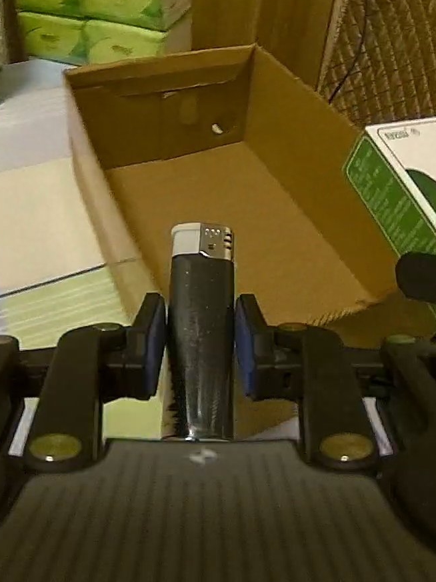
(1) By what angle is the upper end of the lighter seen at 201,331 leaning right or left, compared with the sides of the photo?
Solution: 1° right
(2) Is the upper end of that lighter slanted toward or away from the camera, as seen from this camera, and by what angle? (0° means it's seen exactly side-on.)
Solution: 28° away
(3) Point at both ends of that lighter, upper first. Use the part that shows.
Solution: 203,222 and 200,440
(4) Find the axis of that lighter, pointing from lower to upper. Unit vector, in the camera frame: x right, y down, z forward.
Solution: [-0.01, -0.85, 0.52]
